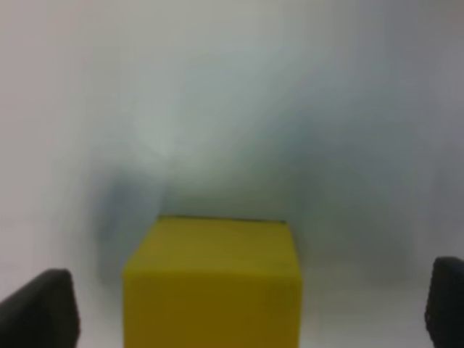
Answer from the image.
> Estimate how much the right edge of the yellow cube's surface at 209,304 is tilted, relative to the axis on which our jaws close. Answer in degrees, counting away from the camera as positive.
-2
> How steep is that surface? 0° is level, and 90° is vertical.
4 degrees
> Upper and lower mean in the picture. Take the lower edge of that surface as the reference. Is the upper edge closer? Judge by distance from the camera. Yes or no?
yes
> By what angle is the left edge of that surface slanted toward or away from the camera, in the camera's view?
3 degrees away from the camera
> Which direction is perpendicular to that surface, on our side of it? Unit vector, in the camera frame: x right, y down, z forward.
(0.00, 0.11, -0.99)
